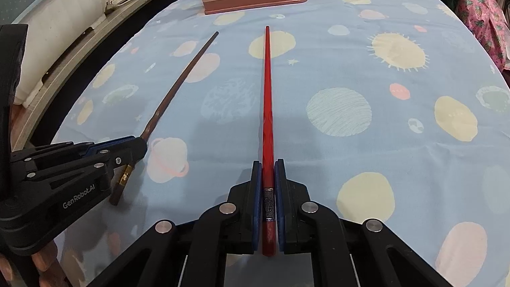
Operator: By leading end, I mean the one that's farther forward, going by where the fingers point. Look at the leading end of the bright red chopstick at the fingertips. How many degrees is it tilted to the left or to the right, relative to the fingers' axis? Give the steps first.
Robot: Ends: upper (267, 26); lower (268, 256)
Axis, lower to upper (right, down, forward): (0.03, -0.81, 0.58)
Fingers: (0.06, -0.38, 0.92)
Result: 1° left.
